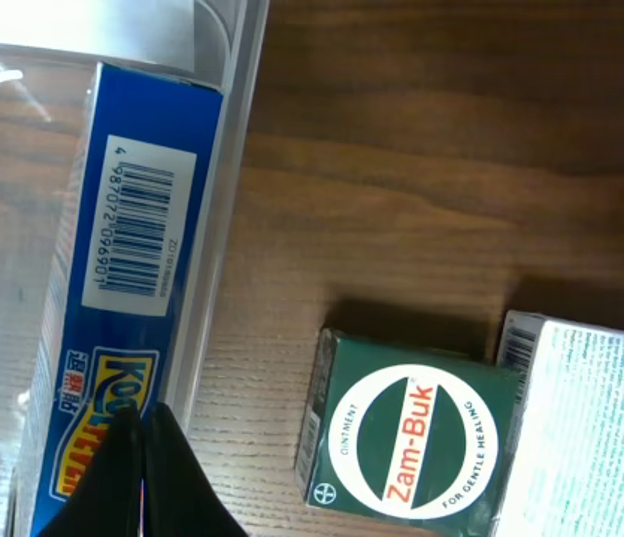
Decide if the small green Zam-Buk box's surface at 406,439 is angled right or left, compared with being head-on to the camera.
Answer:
right
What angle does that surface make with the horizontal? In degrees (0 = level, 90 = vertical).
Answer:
1 deg
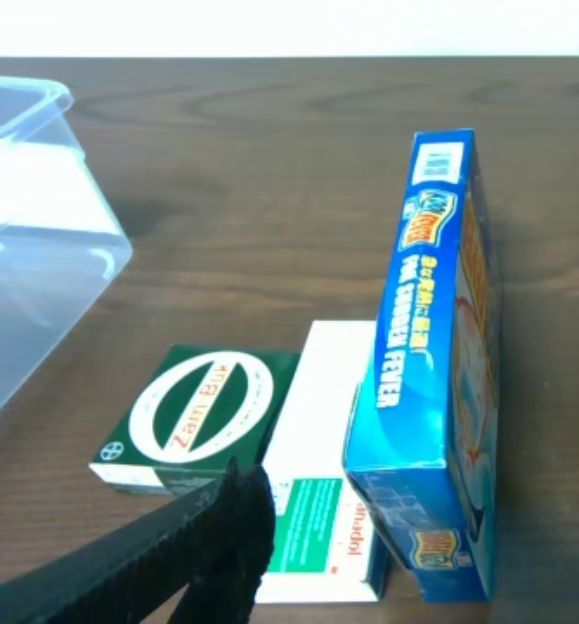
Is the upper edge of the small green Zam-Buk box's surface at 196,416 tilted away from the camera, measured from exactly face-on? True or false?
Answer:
true
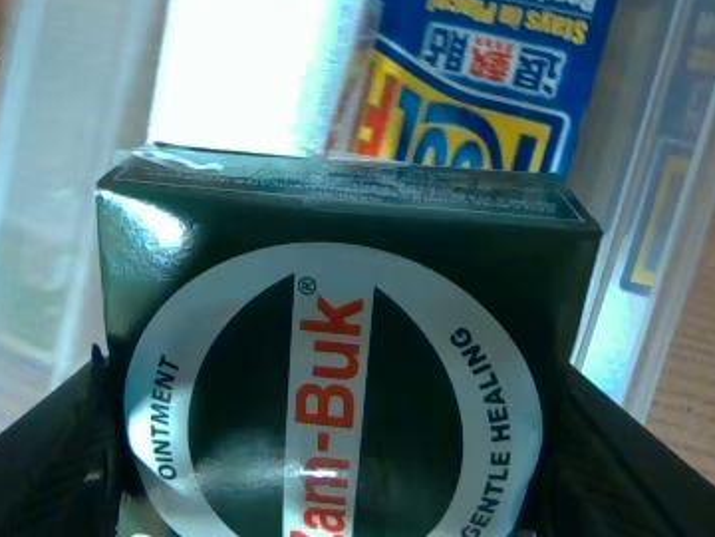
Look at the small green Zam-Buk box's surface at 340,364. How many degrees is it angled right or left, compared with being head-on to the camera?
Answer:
7 deg left
